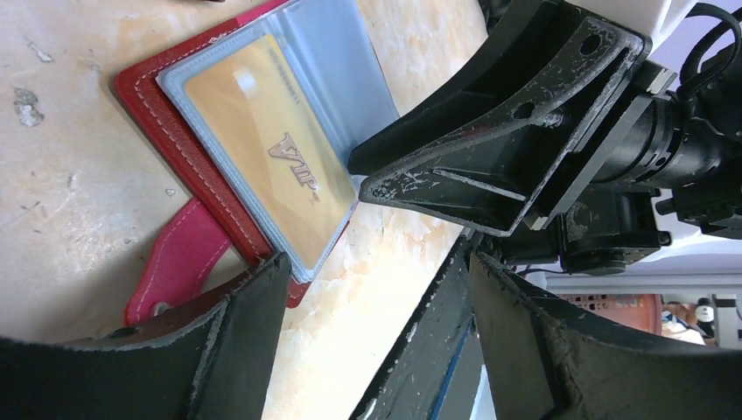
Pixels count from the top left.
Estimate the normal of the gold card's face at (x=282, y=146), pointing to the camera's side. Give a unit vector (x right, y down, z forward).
(0.85, -0.12, -0.51)
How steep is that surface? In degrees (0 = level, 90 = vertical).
1°.
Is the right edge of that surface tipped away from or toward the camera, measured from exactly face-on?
Away.
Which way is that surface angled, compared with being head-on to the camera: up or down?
Up.
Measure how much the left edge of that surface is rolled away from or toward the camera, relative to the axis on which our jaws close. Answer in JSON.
{"direction": "toward", "degrees": 59}
